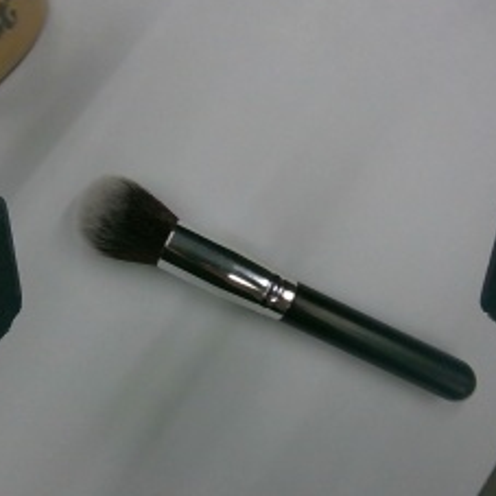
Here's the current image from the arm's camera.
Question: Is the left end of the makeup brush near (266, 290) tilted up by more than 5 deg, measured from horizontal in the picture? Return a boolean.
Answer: true

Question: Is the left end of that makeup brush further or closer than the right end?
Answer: closer

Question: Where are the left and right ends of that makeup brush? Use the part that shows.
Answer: (82, 200) and (473, 390)

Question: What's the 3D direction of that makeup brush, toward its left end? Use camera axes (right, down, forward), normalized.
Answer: x=-0.89, y=-0.44, z=-0.13

